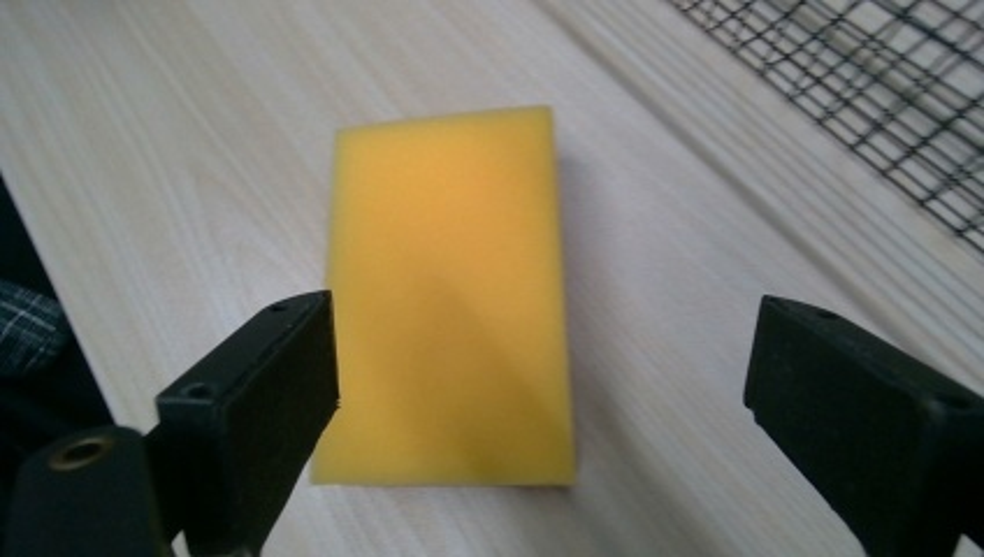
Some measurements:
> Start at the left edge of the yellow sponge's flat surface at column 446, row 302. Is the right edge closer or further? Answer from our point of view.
closer
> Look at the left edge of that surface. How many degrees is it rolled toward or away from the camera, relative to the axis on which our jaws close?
10° away
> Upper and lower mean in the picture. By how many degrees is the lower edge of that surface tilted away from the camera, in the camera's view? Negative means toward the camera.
-12
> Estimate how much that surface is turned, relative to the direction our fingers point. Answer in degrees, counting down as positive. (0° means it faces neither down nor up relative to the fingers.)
-33
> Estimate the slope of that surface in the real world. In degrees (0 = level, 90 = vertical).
2°
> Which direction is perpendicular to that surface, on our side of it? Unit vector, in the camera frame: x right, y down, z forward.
(-0.16, -0.25, -0.95)
